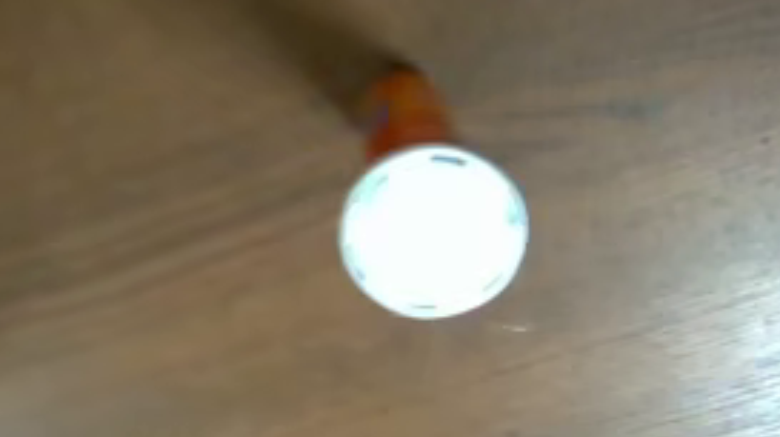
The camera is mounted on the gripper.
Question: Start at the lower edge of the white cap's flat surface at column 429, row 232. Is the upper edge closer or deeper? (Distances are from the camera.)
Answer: Closer.

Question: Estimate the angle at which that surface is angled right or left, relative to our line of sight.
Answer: 5 degrees right.

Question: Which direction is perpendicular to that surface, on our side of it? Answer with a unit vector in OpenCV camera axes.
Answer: [0.04, 0.31, -0.95]

